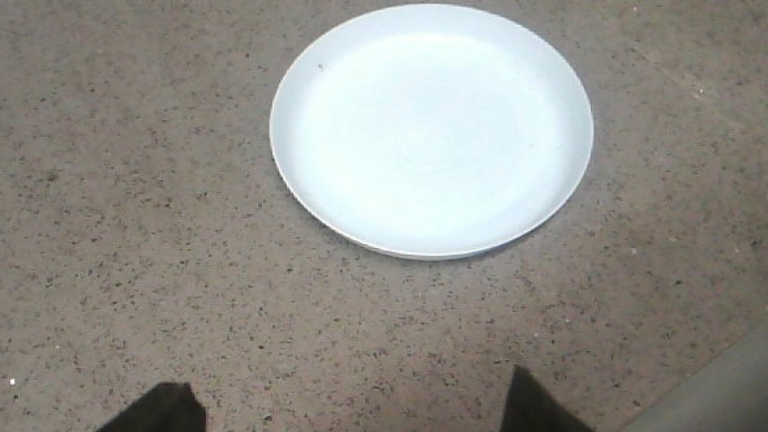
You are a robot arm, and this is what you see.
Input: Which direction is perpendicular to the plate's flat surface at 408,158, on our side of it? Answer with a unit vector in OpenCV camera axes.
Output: [0.00, -0.54, -0.84]
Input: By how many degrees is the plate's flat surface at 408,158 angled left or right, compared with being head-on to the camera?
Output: 2° right
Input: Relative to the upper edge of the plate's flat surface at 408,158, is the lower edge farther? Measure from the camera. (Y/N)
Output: N
